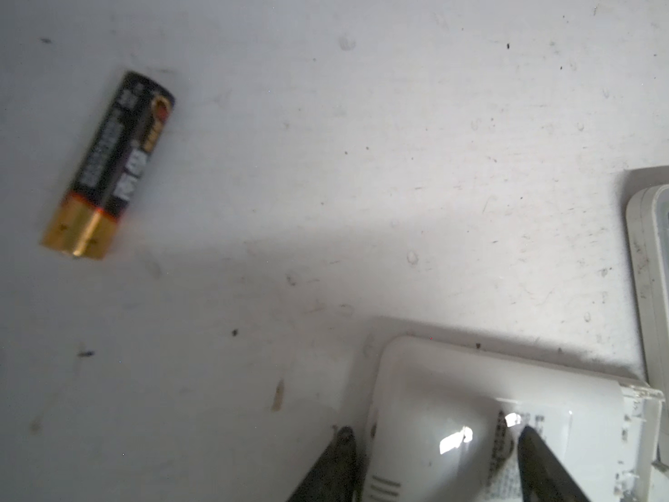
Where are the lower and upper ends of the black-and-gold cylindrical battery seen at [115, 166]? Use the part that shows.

[73, 256] and [154, 80]

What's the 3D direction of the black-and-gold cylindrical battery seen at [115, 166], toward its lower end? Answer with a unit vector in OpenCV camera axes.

[-0.34, 0.94, -0.07]

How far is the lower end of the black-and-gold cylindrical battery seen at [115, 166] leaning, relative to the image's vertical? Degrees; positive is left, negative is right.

25

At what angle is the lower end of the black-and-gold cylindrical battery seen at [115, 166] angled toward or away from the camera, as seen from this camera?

Toward by 4 deg.

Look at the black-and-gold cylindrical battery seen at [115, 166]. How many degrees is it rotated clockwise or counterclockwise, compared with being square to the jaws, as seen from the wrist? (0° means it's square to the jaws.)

Clockwise by 22 deg.

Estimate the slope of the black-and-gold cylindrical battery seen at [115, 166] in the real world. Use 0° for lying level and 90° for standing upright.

1 deg.

